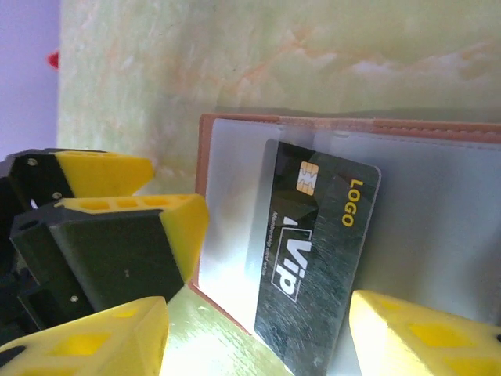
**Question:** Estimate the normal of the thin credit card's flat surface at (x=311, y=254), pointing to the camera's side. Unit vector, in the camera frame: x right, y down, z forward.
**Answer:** (-0.74, 0.04, -0.67)

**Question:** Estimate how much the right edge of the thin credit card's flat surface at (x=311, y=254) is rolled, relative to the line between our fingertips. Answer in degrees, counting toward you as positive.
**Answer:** 47

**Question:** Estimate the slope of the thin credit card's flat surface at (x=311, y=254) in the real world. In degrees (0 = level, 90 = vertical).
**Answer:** 1°.

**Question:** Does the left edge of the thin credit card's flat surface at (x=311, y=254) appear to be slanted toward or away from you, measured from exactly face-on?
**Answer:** Away.

